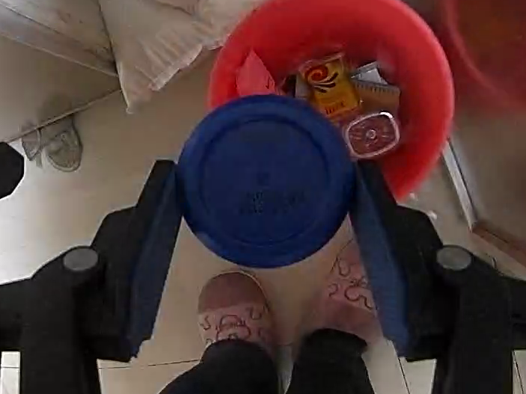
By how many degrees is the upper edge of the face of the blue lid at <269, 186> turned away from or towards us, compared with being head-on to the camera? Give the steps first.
Normal (right, down, forward): [-0.05, 0.02, -1.00]
Result: 0 degrees
